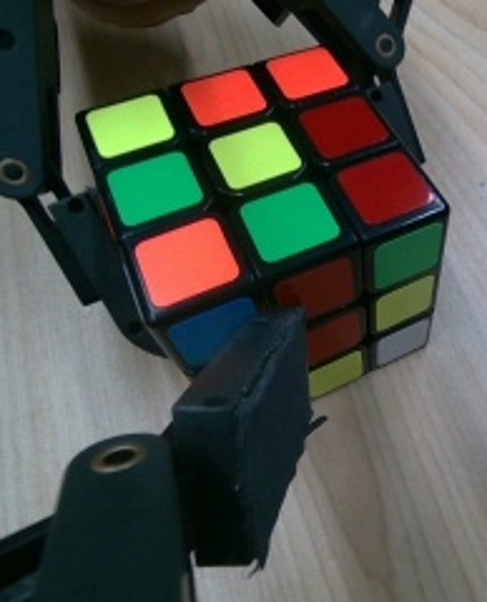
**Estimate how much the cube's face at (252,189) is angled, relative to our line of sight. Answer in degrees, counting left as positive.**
11

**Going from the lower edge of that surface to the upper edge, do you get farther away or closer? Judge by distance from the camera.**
Farther away.

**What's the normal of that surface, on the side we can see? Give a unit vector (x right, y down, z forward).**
x=-0.18, y=-0.48, z=-0.86

